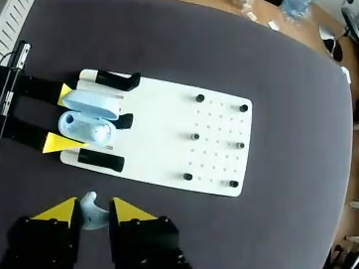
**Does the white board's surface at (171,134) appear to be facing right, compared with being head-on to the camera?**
yes

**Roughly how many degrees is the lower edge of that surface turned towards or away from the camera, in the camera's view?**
6 degrees towards the camera

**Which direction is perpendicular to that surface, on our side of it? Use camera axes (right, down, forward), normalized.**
x=0.19, y=-0.11, z=-0.98

